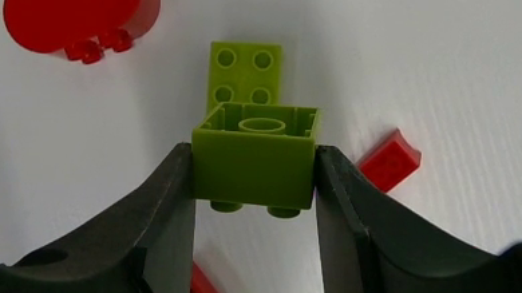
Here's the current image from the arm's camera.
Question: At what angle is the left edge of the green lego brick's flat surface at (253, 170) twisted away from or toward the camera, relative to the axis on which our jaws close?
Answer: away by 8°

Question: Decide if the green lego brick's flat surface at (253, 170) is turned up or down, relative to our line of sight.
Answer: down

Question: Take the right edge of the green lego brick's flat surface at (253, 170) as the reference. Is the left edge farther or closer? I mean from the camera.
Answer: farther

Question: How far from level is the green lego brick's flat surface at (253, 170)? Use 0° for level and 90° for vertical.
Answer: 17°

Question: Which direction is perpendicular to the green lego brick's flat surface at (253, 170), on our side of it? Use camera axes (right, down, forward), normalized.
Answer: [-0.13, 0.35, -0.93]

